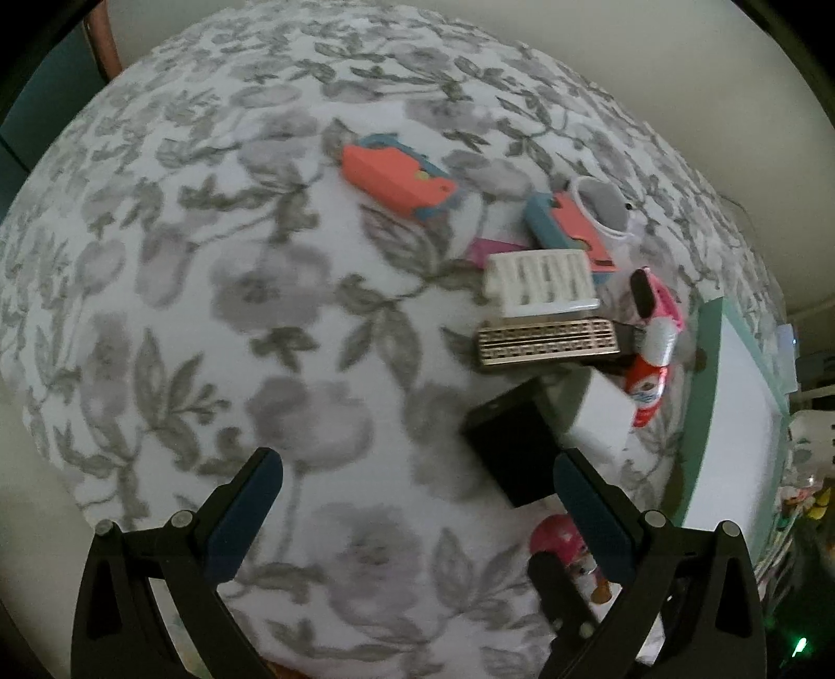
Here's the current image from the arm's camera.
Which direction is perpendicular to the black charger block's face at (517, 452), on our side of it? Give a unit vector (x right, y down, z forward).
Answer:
x=-0.40, y=0.13, z=-0.91
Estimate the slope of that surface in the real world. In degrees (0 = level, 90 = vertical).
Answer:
39 deg.
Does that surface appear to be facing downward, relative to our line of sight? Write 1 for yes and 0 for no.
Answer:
1
